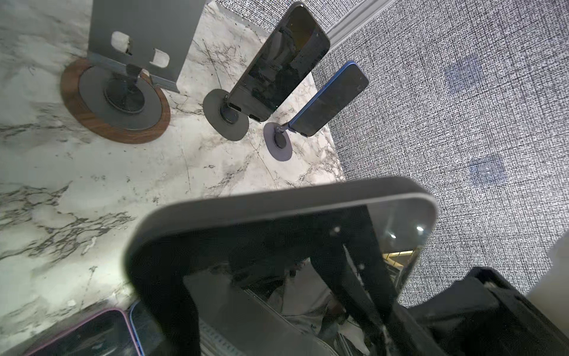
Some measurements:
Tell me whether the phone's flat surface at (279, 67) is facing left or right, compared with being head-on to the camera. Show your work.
Normal (right, down, forward): x=0.27, y=0.82, z=-0.51
Result: right

